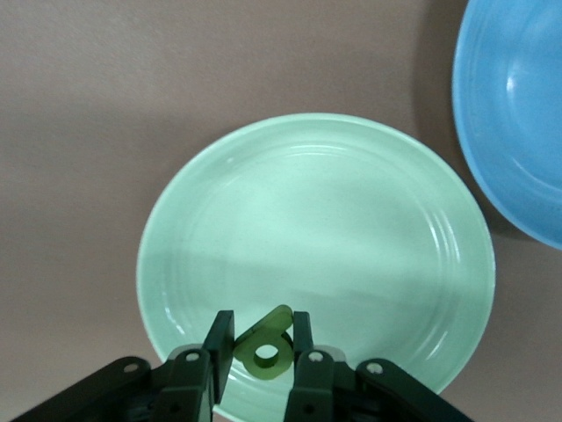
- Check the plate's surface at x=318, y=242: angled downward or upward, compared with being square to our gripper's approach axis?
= Down.
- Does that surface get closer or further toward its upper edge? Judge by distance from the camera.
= Closer.
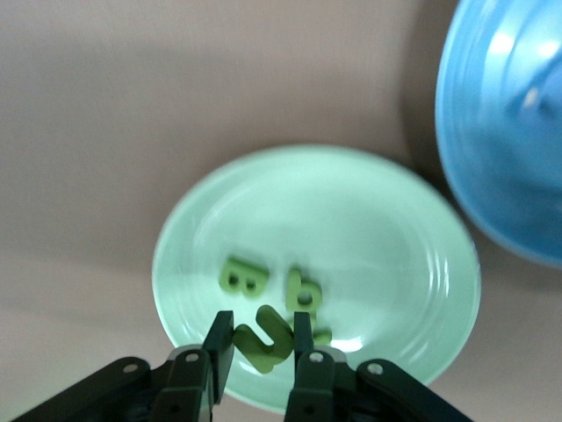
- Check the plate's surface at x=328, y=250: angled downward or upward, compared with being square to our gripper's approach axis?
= Down.
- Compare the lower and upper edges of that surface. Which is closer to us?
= Upper.
